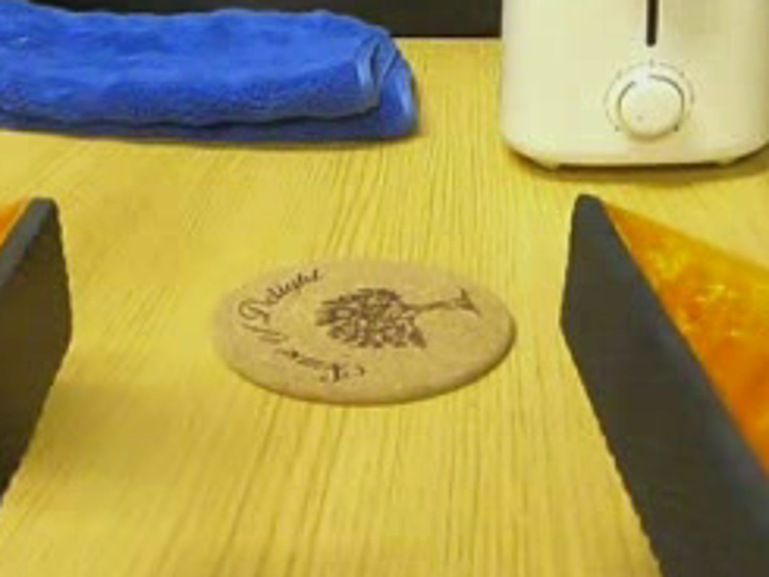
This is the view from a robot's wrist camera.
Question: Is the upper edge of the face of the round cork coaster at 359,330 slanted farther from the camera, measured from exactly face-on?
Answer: Yes.

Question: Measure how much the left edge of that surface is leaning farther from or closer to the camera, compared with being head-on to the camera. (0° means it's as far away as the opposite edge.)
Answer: Farther by 2 degrees.

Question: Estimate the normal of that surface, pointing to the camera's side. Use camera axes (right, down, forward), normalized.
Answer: [-0.02, -0.83, -0.56]

